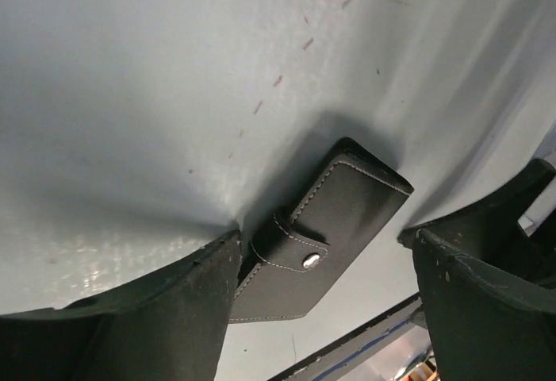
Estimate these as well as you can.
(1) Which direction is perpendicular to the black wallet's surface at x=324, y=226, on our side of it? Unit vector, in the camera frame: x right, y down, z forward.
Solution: (0.44, 0.60, -0.67)
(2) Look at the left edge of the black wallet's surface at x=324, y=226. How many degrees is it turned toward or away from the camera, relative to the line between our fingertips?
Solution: 32° toward.
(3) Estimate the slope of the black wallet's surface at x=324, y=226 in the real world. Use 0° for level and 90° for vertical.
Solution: 5°.
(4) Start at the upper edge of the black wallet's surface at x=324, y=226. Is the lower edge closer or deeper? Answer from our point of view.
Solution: Deeper.
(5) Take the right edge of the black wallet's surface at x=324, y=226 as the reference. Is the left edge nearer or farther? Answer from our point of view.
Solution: Nearer.
